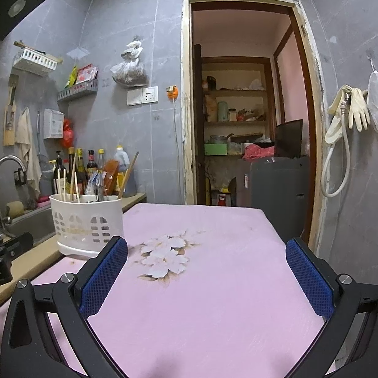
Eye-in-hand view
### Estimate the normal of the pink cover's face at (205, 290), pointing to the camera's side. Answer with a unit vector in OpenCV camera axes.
[-0.05, -0.98, -0.21]

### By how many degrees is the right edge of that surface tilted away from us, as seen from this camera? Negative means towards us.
-2

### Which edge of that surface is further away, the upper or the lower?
upper

